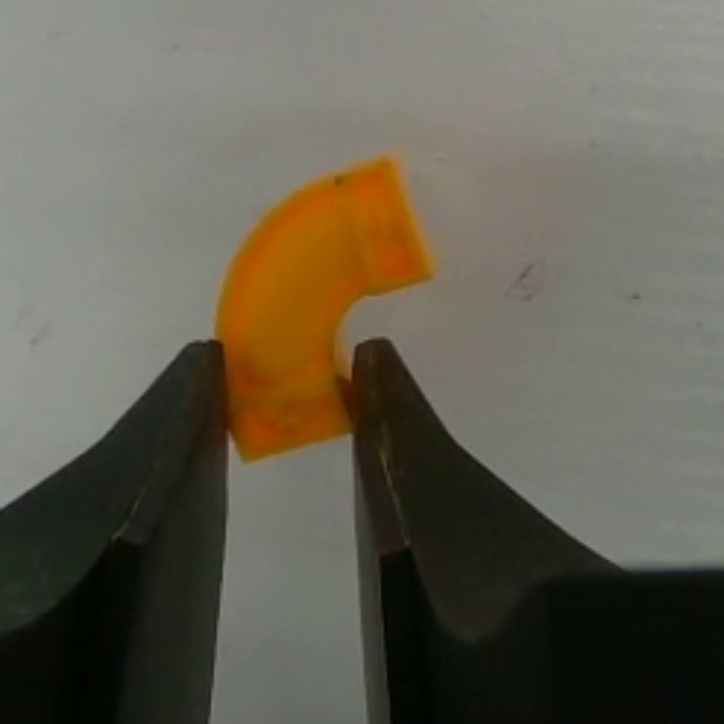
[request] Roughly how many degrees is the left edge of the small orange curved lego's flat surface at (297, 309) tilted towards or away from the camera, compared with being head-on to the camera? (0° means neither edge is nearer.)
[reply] away by 4°
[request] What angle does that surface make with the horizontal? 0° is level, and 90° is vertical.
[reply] 16°
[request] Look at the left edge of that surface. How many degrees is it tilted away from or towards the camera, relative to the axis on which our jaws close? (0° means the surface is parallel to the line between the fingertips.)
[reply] away by 1°
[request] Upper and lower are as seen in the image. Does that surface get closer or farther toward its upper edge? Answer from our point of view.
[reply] closer
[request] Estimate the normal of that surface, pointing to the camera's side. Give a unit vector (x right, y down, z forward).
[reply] x=-0.01, y=0.24, z=-0.97
